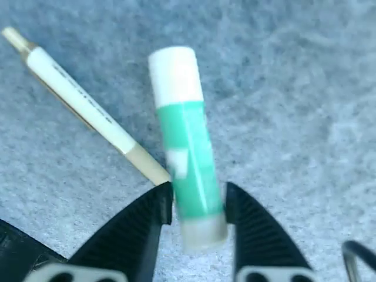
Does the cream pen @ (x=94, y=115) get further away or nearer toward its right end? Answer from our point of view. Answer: further away
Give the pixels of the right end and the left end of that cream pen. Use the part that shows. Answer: (x=166, y=183) and (x=4, y=28)
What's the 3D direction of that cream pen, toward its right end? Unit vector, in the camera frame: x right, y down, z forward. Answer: x=0.60, y=0.68, z=0.42
